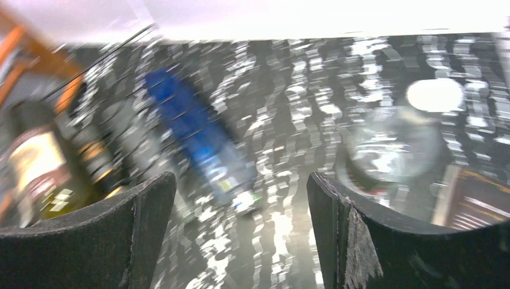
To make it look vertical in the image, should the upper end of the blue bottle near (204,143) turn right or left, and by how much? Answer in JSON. {"turn": "right", "degrees": 35}
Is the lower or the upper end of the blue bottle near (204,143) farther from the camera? upper
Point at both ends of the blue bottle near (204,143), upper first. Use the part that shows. (154,69) and (252,211)
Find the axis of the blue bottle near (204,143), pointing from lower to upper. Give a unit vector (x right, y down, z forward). x=-0.58, y=-0.81, z=0.12
